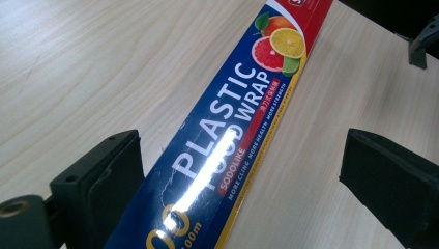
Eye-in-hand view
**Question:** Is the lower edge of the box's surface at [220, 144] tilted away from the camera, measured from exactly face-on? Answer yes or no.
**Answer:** No

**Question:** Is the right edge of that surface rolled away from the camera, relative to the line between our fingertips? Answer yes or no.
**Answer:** Yes

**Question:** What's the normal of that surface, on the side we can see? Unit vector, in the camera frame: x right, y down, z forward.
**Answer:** x=0.15, y=-0.44, z=-0.88

